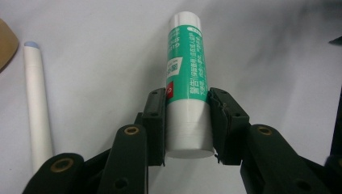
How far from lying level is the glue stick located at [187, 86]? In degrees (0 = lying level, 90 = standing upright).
3°
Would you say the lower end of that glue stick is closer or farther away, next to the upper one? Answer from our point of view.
closer
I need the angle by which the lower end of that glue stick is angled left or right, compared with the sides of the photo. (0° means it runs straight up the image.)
1° right
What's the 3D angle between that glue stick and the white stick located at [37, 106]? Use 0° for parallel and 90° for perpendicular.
22°
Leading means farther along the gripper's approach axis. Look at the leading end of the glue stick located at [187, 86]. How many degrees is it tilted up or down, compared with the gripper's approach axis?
47° up
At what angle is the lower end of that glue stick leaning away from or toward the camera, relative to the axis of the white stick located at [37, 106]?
10° toward the camera
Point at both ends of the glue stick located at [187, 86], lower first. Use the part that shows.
[188, 158] and [185, 11]
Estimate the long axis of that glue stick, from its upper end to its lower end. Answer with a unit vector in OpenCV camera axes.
[-0.03, 0.90, -0.43]
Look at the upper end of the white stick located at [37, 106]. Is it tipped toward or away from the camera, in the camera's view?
away from the camera
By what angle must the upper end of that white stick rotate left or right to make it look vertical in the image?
turn it 6° right
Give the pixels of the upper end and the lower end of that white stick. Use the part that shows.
[31, 41] and [43, 170]
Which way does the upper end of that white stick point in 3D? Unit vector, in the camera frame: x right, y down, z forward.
[-0.33, -0.89, 0.31]
